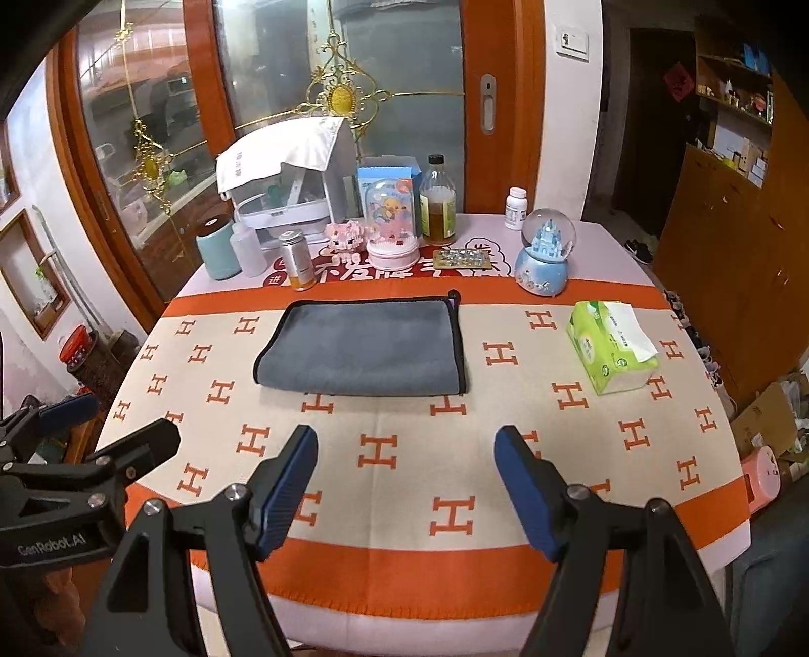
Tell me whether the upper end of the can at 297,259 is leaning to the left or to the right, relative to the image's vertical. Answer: To the left
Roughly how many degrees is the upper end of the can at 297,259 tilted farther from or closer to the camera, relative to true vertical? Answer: Farther from the camera by 6°
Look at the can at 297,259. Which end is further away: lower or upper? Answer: The lower end
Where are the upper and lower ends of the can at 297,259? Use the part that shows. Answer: 290,230 and 305,289
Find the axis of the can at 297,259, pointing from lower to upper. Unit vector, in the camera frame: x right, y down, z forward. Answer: x=-0.06, y=-0.77, z=-0.63
